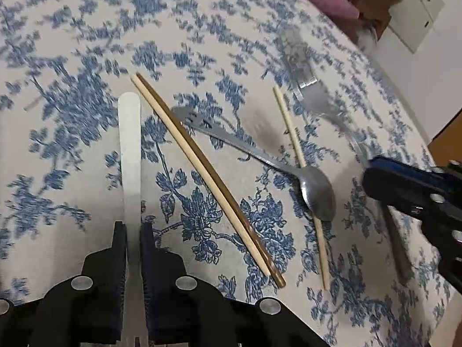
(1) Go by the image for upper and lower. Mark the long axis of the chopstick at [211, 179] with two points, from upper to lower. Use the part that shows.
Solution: [134, 73] and [280, 289]
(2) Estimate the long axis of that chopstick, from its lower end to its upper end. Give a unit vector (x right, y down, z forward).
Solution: [-0.57, -0.79, 0.21]
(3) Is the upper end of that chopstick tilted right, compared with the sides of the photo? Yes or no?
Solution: No.
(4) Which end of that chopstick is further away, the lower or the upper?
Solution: Upper.
